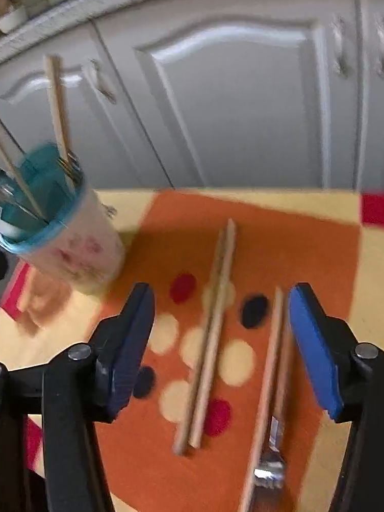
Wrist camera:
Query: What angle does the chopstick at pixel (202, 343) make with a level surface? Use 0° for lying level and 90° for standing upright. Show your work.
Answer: Ends: lower (180, 455); upper (223, 229)
Axis, upper to lower (right, down, forward): x=-0.20, y=0.86, z=-0.47
Up: x=-0.31, y=-0.51, z=-0.80
Result: 0 degrees
